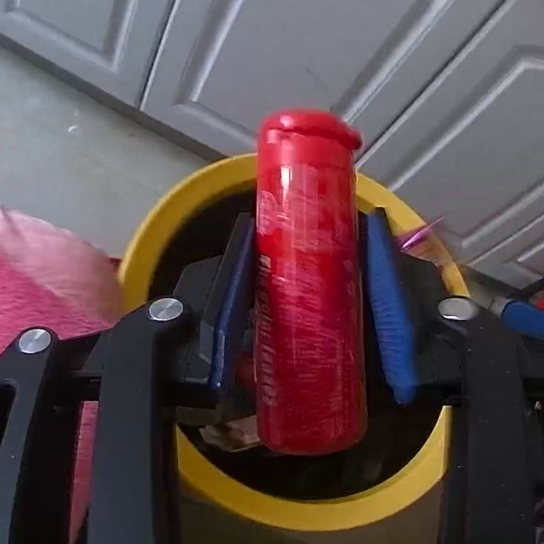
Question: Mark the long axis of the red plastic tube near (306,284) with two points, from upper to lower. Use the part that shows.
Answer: (302,109) and (311,455)

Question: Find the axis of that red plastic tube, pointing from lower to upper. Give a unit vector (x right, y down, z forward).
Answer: x=-0.01, y=-0.99, z=0.10

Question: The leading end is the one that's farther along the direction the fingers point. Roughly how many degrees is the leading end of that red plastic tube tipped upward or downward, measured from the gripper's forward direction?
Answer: Upward by 50 degrees.

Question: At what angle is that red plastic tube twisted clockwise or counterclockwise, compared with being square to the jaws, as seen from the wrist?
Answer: Counterclockwise by 2 degrees.

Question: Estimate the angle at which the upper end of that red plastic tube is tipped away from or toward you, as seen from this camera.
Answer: Away from me by 5 degrees.

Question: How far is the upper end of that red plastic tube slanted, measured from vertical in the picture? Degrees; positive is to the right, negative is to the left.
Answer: -2

